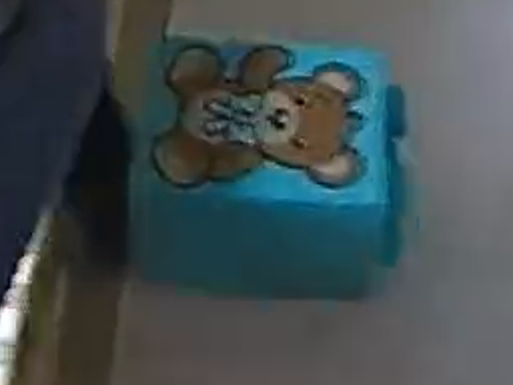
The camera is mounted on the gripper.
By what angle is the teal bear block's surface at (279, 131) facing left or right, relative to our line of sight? Left by 4 degrees
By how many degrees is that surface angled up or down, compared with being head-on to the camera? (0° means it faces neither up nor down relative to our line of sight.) Up by 34 degrees
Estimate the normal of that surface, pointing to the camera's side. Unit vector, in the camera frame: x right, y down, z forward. x=-0.07, y=-0.52, z=-0.85
